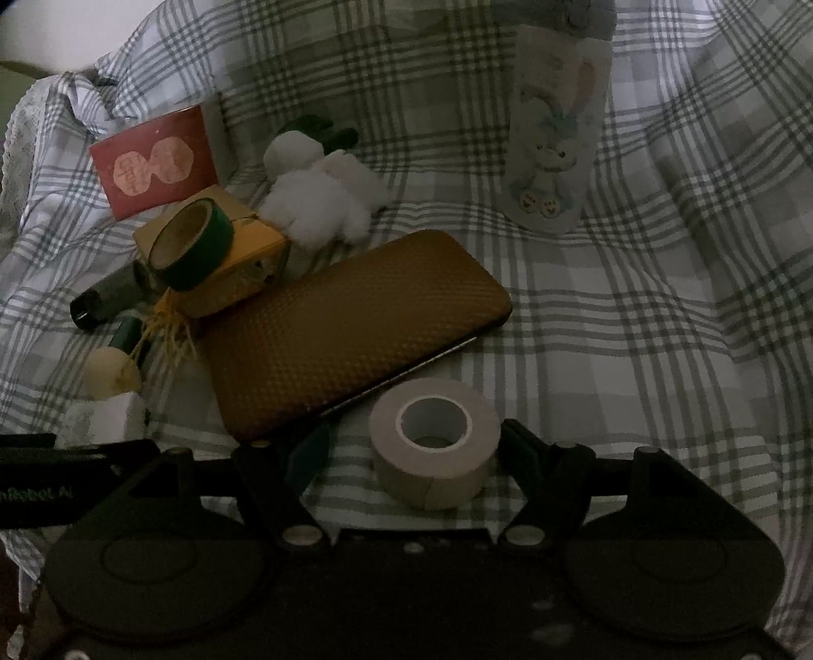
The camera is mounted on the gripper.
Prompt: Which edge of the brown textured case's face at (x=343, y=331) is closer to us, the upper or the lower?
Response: Lower

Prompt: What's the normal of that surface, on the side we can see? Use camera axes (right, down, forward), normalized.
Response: [-0.02, -0.60, -0.80]

